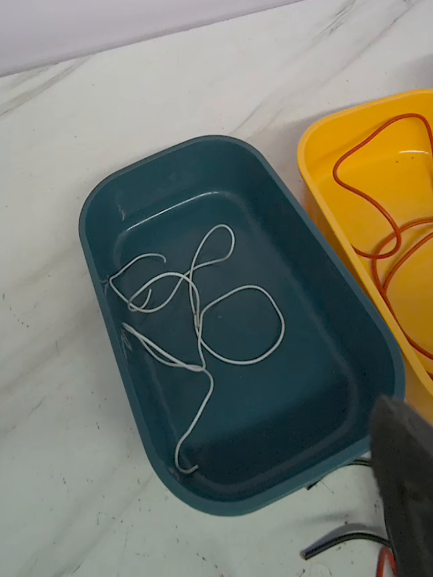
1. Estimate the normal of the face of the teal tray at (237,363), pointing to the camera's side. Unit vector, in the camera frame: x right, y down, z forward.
[-0.04, -0.42, -0.91]
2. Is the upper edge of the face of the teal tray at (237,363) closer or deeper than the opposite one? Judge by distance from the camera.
deeper
